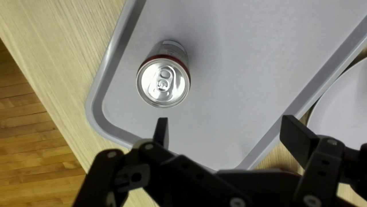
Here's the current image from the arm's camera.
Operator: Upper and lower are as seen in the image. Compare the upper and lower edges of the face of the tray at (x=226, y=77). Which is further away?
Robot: Lower.
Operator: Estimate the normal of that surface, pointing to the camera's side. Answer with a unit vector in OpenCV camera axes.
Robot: x=-0.01, y=0.43, z=-0.90
